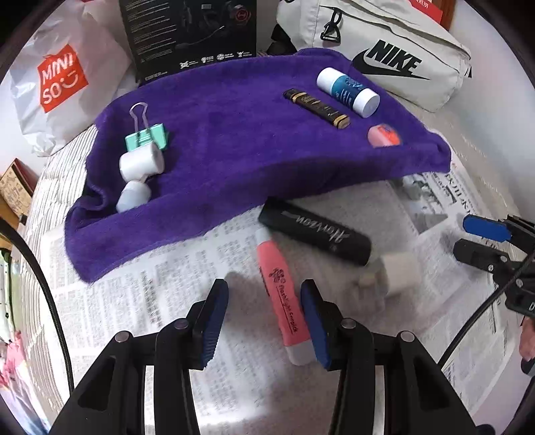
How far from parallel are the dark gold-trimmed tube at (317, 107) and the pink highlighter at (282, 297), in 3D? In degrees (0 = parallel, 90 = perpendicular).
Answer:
28°
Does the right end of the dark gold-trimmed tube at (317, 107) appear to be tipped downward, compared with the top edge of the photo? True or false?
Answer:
true
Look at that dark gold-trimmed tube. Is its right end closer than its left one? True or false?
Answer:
true
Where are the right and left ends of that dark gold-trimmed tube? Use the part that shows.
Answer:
(348, 126) and (284, 90)
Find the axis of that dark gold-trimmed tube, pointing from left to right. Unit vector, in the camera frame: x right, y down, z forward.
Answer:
x=0.69, y=0.65, z=-0.31
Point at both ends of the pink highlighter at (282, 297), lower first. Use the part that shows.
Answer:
(304, 365) and (261, 228)
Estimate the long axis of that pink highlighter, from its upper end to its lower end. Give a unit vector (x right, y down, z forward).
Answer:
x=0.28, y=0.81, z=-0.52
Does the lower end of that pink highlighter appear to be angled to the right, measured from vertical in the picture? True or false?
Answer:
true
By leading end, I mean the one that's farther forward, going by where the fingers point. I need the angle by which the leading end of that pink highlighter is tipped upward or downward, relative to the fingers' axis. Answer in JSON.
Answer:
{"direction": "up", "degrees": 46}
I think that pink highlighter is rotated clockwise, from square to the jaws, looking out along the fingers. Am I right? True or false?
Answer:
false
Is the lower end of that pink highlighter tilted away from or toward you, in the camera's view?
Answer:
toward
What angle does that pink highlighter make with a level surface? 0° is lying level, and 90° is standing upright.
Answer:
4°
